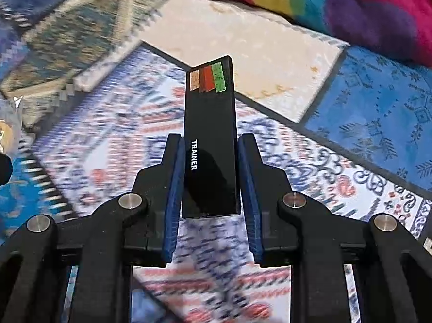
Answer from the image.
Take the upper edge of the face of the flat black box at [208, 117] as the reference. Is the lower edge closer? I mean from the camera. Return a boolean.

true

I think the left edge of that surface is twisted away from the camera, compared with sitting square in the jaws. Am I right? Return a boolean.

true

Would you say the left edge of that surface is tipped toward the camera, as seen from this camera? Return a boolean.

false

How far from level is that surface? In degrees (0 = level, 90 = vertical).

11 deg

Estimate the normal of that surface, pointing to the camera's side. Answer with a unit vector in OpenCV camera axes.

[-0.34, -0.32, -0.89]

